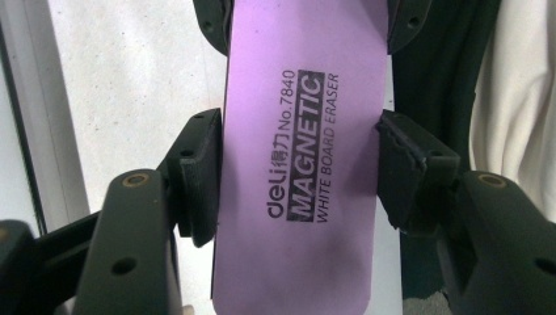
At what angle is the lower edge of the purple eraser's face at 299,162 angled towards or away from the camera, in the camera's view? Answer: Away from the camera by 4°
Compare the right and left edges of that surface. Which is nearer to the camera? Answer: The left edge
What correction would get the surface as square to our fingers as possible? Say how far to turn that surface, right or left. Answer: Turn it left by 4°
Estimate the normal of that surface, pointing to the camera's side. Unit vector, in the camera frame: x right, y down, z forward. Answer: (0.07, 0.06, -1.00)
